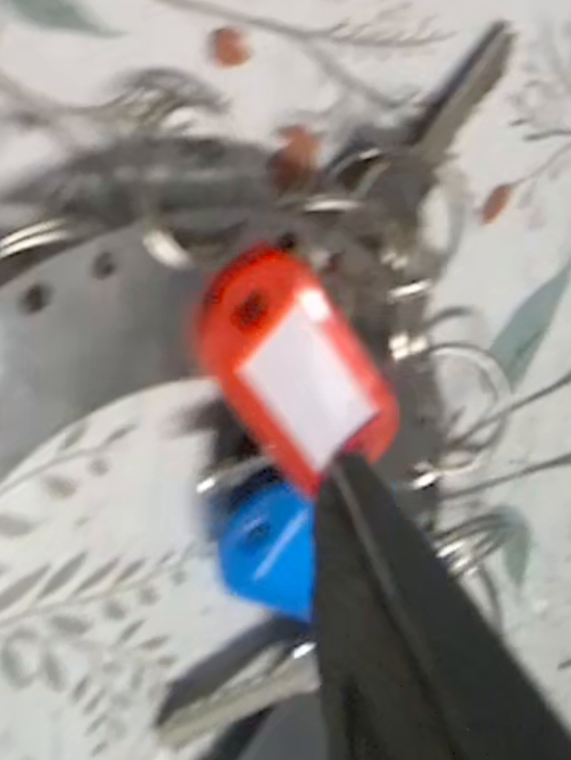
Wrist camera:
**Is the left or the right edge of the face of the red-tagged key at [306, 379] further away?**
Right

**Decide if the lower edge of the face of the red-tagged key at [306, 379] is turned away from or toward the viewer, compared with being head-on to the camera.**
Away

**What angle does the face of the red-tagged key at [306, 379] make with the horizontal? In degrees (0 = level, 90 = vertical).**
2 degrees

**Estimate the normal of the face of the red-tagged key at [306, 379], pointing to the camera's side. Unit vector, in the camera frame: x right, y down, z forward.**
(0.58, 0.49, -0.65)

